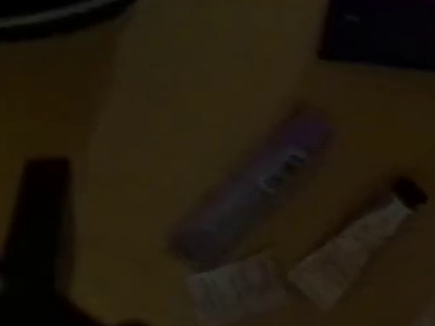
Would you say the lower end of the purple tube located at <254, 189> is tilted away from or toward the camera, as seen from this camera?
away
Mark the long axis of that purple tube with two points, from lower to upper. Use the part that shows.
<183, 264> and <324, 115>
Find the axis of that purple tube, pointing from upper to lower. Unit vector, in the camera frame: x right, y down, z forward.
x=-0.67, y=0.72, z=0.19
